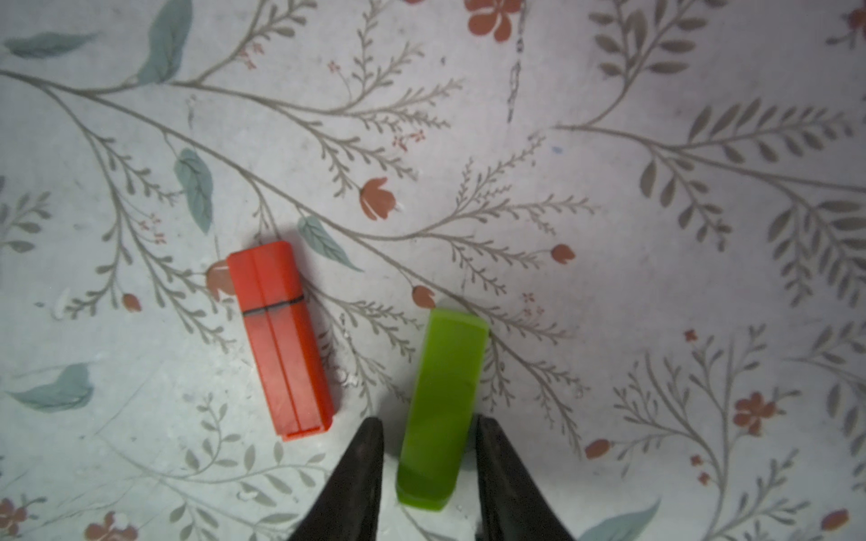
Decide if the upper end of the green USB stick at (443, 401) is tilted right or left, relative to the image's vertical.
right
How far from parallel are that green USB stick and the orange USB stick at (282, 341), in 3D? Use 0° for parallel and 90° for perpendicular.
25°
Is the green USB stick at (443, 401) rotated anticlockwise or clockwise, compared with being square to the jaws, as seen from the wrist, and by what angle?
12° clockwise
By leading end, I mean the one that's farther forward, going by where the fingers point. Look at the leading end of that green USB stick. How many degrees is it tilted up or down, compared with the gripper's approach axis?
68° up
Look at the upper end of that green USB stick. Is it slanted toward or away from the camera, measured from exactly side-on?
toward the camera
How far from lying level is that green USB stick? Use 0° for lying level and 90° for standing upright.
1°
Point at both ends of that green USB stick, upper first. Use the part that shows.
(461, 312) and (422, 511)
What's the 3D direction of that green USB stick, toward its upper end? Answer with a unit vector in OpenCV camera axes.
x=0.20, y=-0.98, z=-0.10
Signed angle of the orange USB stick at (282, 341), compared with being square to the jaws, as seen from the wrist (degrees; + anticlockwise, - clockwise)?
15
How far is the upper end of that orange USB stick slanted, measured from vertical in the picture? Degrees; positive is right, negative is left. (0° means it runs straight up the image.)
-16
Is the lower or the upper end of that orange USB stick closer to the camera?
the upper end
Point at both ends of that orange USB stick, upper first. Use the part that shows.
(255, 246) and (310, 439)
